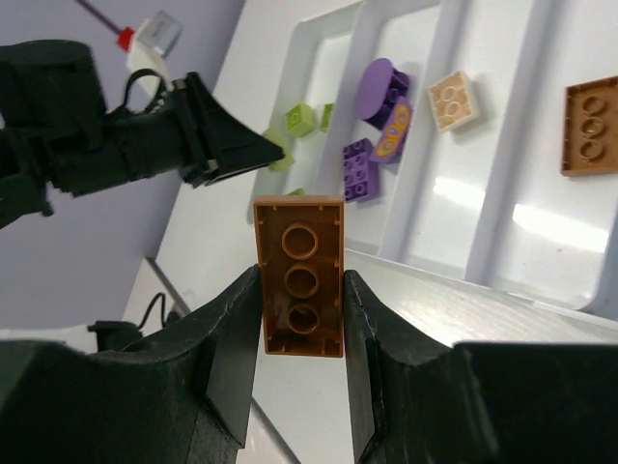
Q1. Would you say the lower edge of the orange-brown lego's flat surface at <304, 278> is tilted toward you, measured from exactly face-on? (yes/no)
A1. No

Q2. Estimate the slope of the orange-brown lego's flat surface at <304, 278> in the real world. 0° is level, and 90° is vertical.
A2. 49 deg

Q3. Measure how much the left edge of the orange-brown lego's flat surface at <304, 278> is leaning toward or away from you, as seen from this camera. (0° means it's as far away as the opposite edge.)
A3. Away from me by 8 deg

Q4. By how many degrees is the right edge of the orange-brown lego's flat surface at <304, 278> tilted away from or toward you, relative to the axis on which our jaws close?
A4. Toward me by 5 deg

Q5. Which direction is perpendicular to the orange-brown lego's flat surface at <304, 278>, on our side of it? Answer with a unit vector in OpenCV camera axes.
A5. [-0.12, 0.31, -0.94]

